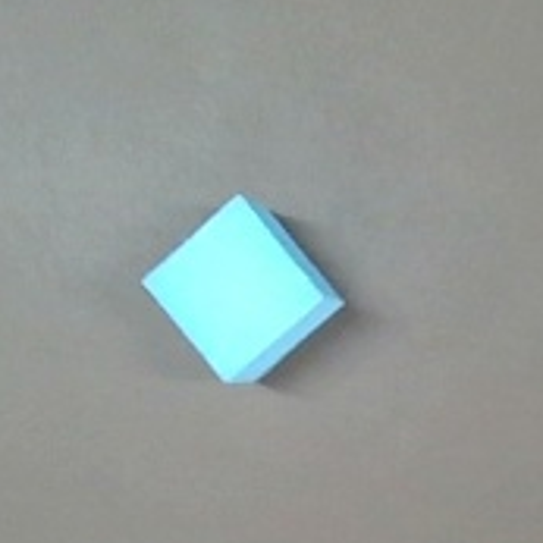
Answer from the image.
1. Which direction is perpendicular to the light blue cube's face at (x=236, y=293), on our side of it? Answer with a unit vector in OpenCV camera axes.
[-0.20, -0.06, -0.98]
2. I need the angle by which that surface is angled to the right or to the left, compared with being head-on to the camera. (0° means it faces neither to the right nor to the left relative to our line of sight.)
13 deg left
